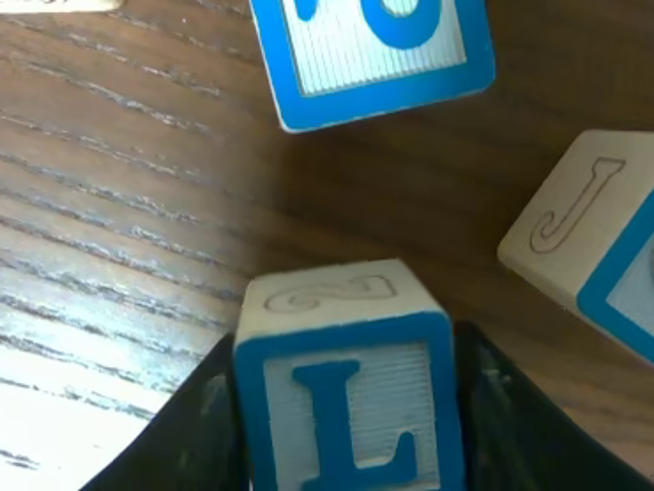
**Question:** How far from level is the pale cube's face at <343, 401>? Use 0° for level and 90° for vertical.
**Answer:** 4°

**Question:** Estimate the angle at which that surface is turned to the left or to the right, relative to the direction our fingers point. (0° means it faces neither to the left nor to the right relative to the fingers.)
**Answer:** right by 5°

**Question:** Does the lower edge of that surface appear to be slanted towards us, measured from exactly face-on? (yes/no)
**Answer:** no

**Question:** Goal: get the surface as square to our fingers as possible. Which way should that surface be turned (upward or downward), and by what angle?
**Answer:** turn it down by 24°

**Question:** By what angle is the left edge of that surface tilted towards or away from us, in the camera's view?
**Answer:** towards by 6°

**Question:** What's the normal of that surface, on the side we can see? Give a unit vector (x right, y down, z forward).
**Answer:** [0.06, 0.14, -0.99]

